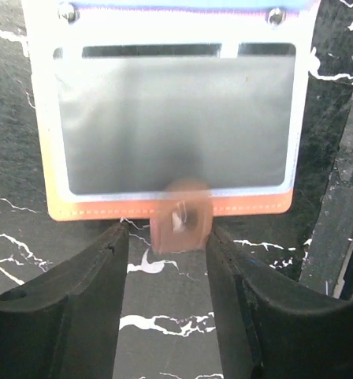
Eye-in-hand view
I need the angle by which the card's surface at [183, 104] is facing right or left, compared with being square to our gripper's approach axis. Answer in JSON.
{"direction": "right", "degrees": 6}
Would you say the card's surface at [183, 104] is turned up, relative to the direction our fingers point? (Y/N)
Y
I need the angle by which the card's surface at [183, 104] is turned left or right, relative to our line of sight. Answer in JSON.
{"direction": "right", "degrees": 8}
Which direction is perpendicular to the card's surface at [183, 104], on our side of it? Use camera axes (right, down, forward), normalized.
(0.11, 0.31, -0.95)
